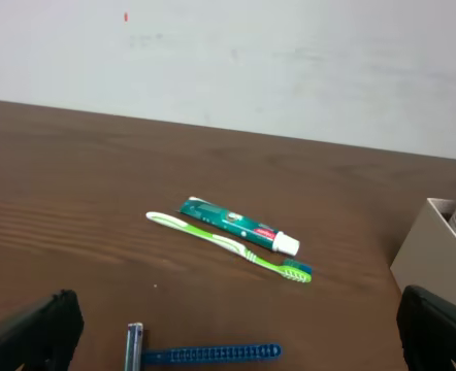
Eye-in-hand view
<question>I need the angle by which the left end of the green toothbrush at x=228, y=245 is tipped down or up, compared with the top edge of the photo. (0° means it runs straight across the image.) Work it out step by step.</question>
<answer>Ends: left x=148, y=211; right x=310, y=280
Result: 23° up.</answer>
